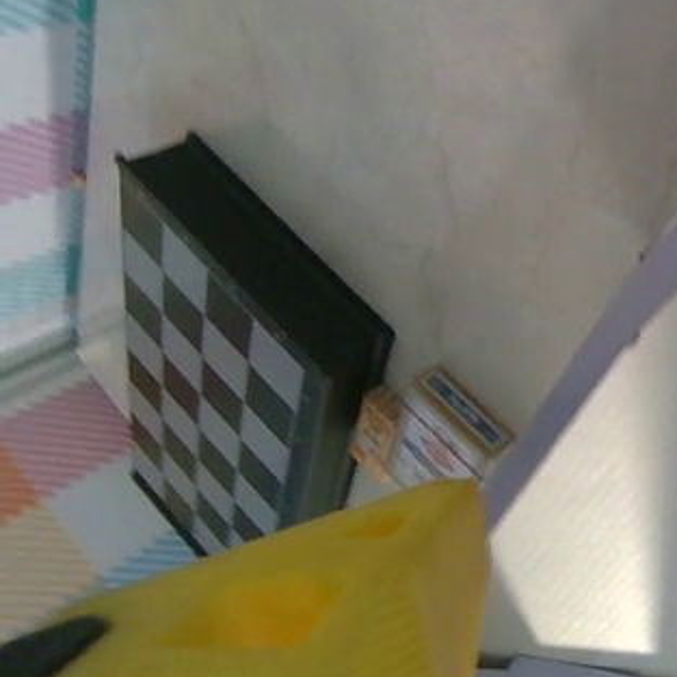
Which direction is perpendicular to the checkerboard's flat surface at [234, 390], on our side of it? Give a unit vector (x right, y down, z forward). x=-0.77, y=0.46, z=-0.44
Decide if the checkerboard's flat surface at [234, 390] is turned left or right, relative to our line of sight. left
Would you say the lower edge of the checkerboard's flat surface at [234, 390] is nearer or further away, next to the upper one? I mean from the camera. further away
